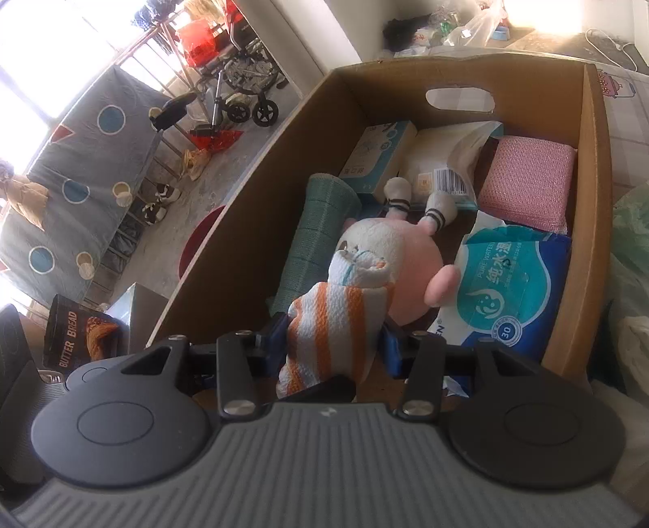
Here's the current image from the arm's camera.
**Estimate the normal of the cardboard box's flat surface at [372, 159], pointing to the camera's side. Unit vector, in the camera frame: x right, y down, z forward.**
x=-0.62, y=-0.46, z=-0.64

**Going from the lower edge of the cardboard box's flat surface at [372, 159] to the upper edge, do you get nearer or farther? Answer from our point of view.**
farther

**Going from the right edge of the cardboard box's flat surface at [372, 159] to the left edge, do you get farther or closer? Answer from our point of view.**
farther

